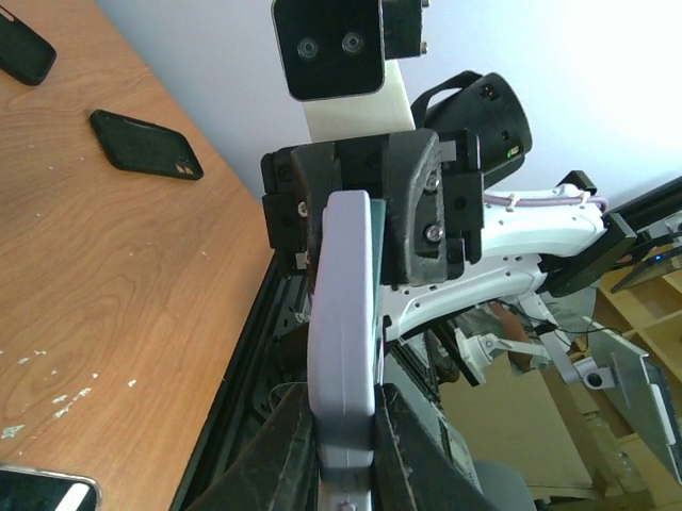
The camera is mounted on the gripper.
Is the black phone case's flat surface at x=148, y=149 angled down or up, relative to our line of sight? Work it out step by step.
Normal (right, down, forward): x=0.83, y=-0.47, z=-0.31
Result: Up.
